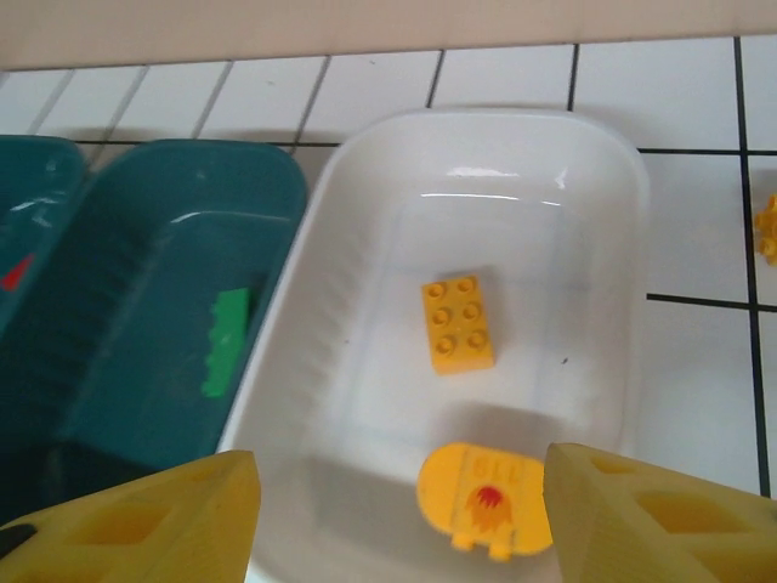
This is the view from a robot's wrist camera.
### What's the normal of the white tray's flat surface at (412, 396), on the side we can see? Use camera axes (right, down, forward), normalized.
(-0.24, -0.42, -0.88)

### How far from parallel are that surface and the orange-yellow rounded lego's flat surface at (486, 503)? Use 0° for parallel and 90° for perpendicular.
2 degrees.

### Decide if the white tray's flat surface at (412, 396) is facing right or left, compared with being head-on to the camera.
Left.

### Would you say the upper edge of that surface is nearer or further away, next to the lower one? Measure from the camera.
Further away.

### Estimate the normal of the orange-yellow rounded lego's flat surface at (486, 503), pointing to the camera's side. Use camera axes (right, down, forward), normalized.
(-0.26, -0.42, -0.87)

